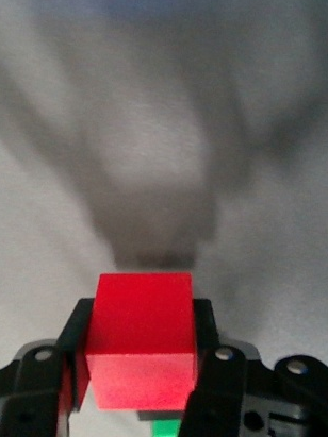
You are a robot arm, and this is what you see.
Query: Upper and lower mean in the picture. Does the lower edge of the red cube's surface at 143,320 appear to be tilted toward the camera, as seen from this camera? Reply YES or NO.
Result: YES
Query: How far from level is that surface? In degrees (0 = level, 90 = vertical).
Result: 88°
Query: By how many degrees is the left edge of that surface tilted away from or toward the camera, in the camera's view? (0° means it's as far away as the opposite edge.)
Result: 3° away from the camera
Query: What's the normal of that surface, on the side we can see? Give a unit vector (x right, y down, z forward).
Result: x=-0.01, y=-0.74, z=-0.68
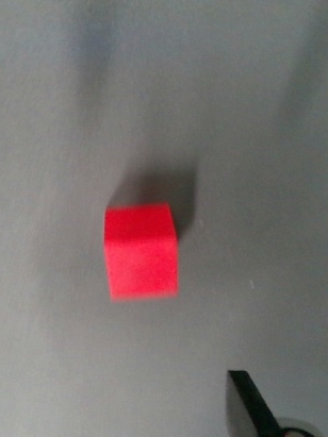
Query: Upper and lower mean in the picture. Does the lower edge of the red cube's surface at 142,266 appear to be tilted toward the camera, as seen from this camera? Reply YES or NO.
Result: NO
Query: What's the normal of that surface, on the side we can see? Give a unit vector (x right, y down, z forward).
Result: x=0.11, y=0.48, z=-0.87
